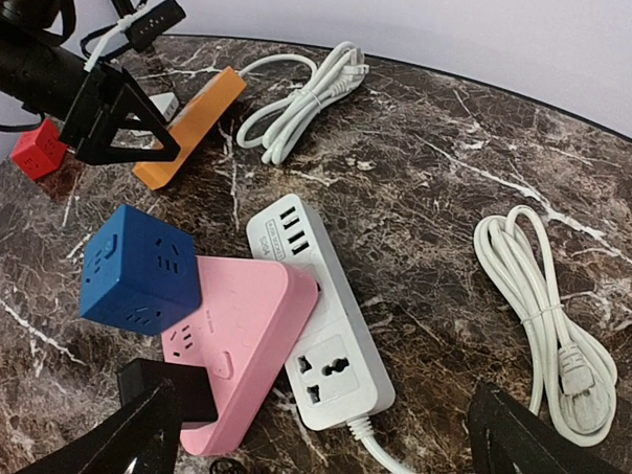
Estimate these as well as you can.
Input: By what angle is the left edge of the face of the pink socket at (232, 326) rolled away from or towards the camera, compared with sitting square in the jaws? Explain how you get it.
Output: Normal (right, down, forward): [-0.53, -0.34, -0.78]
Line between the fingertips: [1.00, -0.01, -0.03]
Result: away from the camera by 30°
